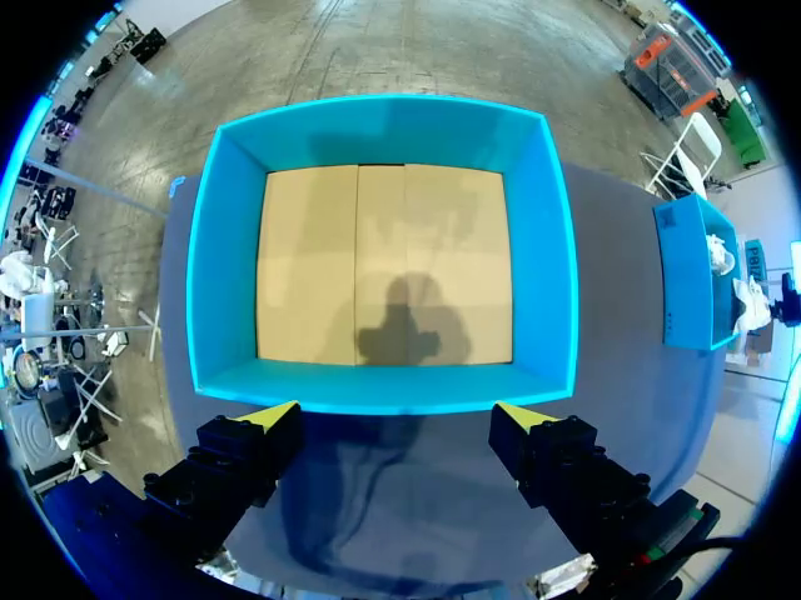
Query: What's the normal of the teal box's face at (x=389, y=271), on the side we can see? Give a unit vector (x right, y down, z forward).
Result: (0.02, -0.02, -1.00)
